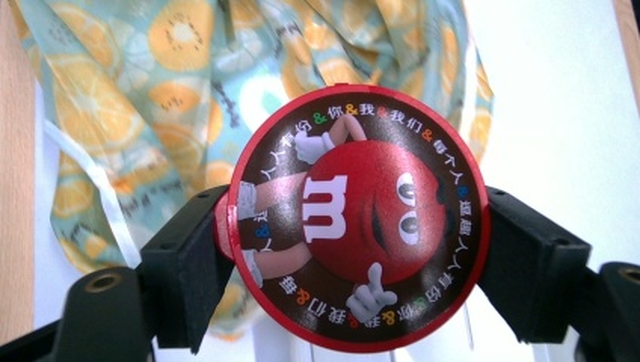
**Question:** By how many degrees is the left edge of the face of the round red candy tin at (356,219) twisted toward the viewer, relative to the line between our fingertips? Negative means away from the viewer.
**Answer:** 2

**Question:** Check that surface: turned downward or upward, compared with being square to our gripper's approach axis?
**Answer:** Upward.

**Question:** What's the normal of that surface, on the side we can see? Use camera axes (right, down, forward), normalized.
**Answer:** (0.04, -0.03, -1.00)

